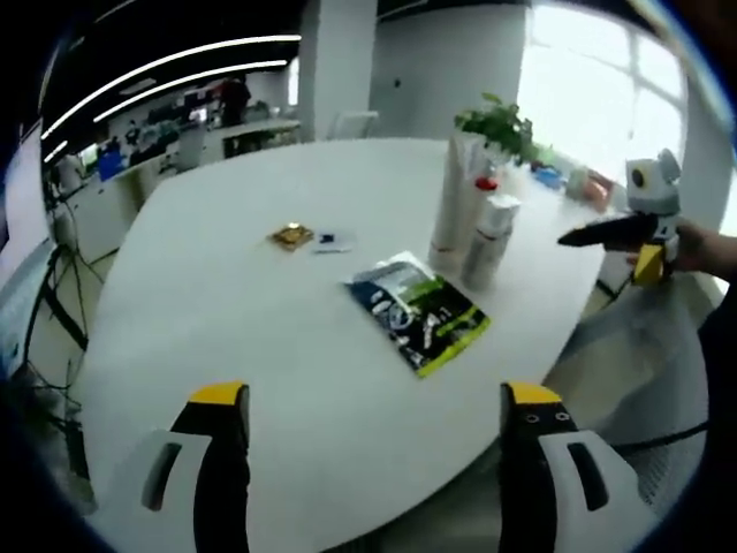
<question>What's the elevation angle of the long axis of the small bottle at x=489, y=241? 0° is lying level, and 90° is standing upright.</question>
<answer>85 degrees.</answer>
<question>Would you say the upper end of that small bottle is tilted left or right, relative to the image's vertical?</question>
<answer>Right.</answer>
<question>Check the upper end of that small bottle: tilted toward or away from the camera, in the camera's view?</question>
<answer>Toward.</answer>
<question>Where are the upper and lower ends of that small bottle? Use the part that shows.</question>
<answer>x=507, y=193 and x=469, y=288</answer>
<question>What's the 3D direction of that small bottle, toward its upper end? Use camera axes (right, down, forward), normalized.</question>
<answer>(0.11, -0.78, -0.61)</answer>
